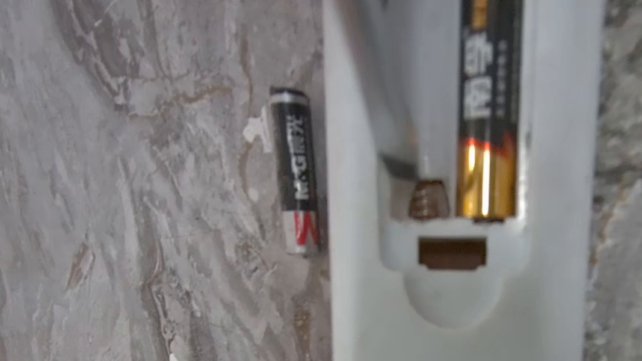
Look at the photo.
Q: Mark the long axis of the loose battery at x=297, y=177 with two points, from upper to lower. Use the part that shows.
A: x=287, y=87 and x=305, y=256
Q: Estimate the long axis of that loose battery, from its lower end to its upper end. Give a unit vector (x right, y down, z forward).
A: (-0.05, -0.99, 0.14)
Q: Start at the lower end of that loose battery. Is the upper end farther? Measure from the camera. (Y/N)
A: Y
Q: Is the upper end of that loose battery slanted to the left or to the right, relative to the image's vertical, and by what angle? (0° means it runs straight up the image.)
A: left by 6°
